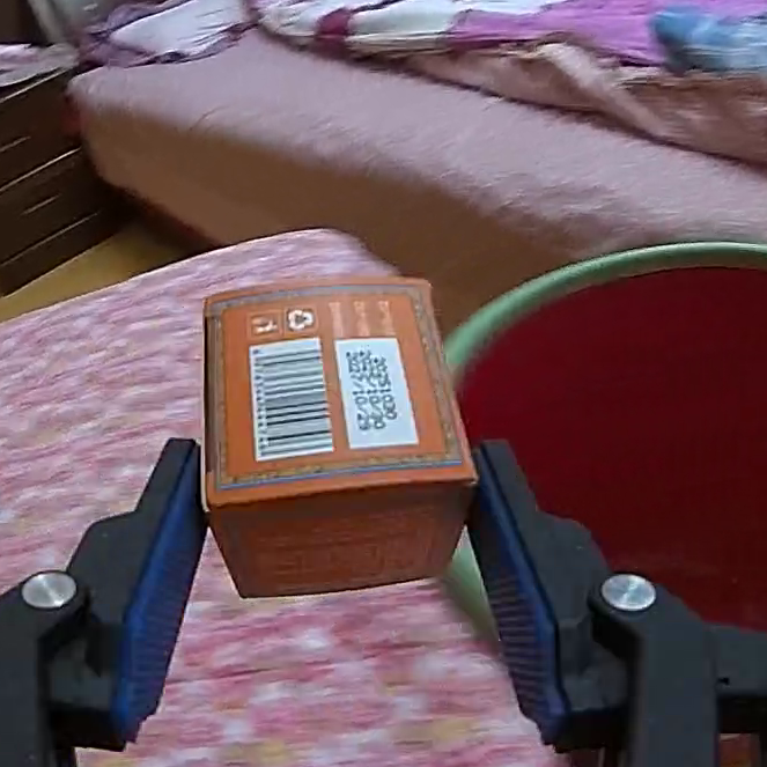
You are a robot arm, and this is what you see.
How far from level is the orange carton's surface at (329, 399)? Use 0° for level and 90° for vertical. 19°
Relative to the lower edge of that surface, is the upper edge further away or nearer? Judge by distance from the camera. further away
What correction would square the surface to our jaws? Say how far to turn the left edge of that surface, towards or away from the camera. turn it towards the camera by 4°
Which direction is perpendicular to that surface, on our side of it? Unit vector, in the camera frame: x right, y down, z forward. [-0.02, -0.55, -0.84]
